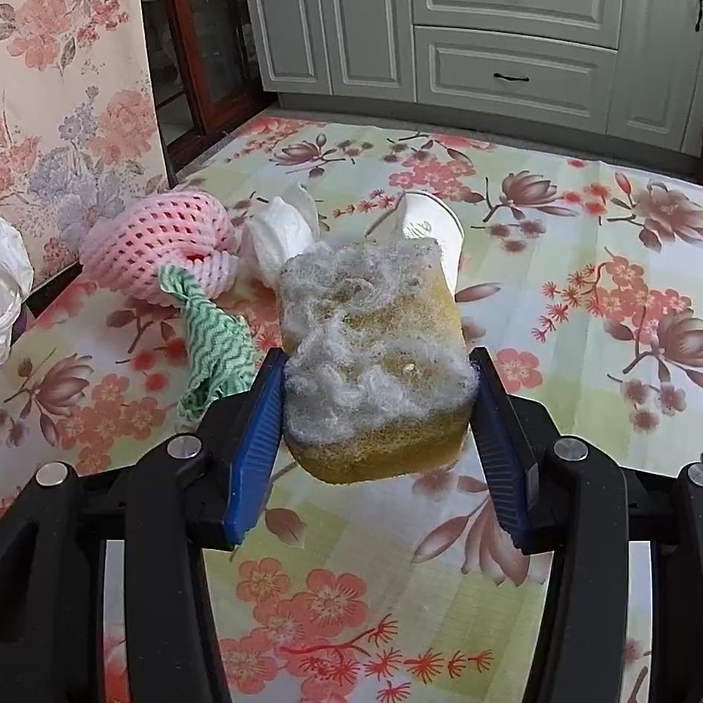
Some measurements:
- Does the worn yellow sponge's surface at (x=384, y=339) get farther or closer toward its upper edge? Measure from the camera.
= farther
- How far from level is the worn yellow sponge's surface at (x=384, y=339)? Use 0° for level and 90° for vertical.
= 8 degrees
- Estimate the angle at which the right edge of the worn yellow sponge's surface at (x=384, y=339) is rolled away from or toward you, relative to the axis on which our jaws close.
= toward by 3 degrees
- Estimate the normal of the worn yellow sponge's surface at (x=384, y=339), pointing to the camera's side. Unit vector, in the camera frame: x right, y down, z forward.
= x=-0.09, y=-0.47, z=-0.88
